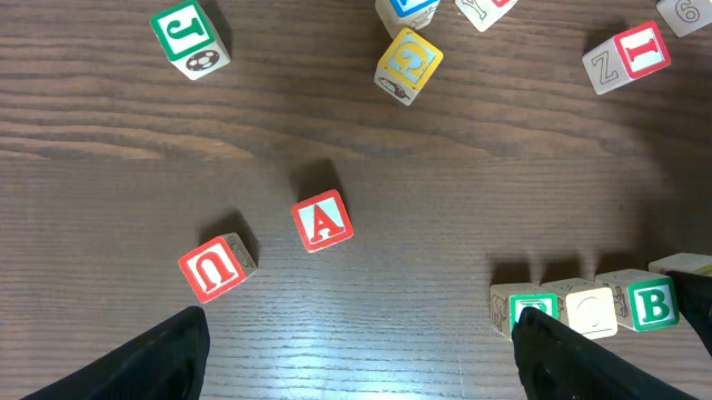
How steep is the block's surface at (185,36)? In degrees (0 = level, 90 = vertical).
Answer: 1°
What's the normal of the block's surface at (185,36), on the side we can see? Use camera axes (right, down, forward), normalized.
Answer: [0.05, -0.02, -1.00]
